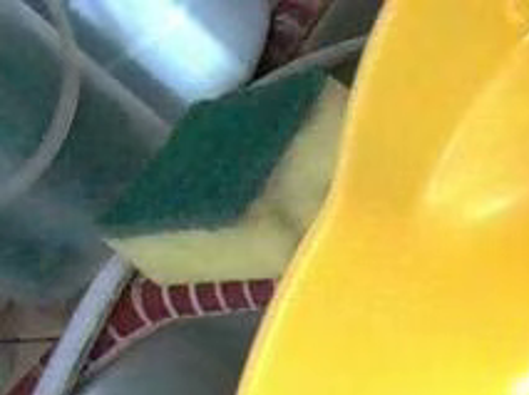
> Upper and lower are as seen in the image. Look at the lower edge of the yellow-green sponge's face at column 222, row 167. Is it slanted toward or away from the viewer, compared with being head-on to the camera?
toward
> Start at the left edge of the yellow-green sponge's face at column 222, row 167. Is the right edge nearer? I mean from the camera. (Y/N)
Y
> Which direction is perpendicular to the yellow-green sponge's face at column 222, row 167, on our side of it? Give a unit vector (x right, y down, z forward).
(-0.67, -0.64, -0.38)
